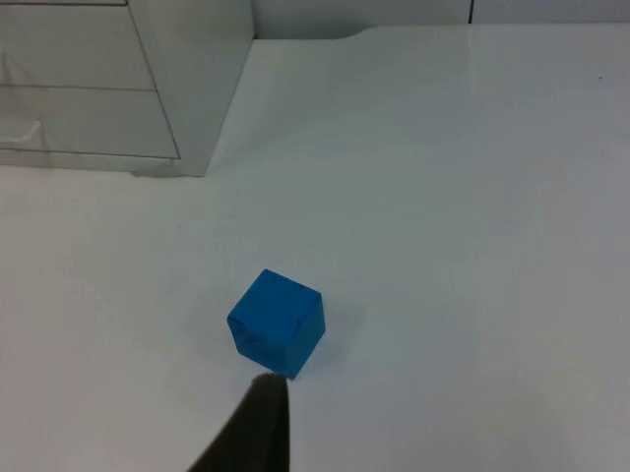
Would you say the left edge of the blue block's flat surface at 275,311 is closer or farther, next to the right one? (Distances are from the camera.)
Farther.
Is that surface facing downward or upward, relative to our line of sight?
Up.
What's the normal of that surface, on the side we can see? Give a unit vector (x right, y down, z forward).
x=-0.08, y=-0.68, z=-0.72
